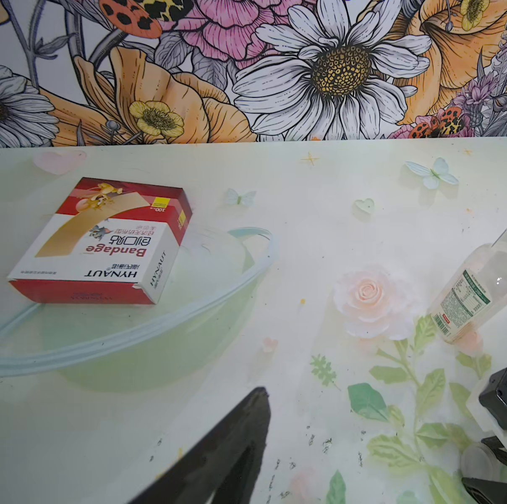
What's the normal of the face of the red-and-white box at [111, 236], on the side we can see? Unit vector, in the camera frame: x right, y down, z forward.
x=-0.10, y=-0.59, z=-0.80

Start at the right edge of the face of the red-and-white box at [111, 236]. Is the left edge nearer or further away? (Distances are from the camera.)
Further away.

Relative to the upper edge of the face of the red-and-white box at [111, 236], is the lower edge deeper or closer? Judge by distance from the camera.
Closer.

